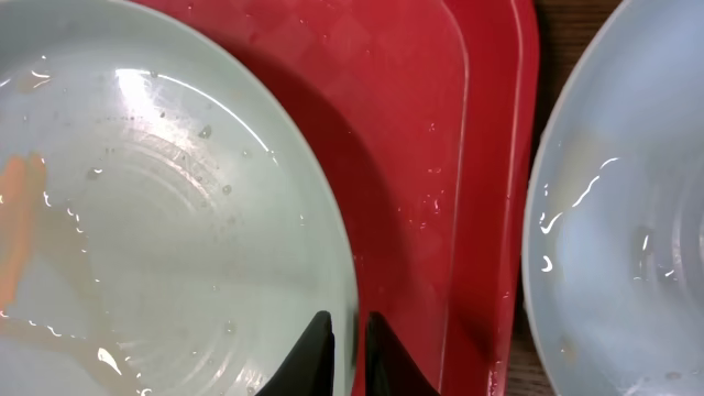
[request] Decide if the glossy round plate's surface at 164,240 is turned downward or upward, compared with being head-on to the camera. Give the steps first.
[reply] Normal (right, down, forward): (-0.14, 0.10, -0.98)
Result: Down.
